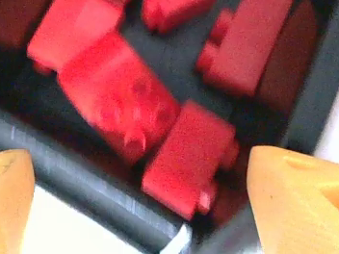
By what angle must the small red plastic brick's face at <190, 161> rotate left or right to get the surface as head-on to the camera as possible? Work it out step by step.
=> Normal (right, down, forward): [0.00, -0.08, -1.00]
Result: Turn it 3° left
